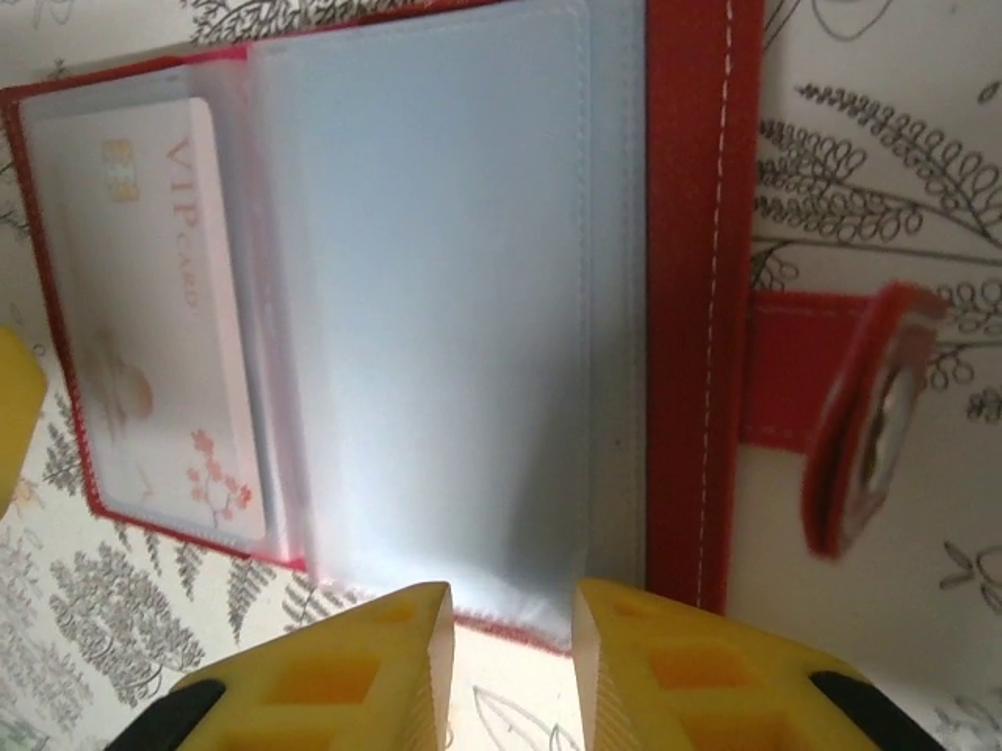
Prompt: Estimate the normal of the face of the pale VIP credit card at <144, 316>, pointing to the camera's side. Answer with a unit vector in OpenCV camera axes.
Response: (-0.44, 0.26, -0.86)

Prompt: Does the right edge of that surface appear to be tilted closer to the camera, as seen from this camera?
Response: yes

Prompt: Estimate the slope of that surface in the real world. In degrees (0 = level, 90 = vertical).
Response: 1 deg

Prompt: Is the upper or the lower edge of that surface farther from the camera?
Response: the lower edge

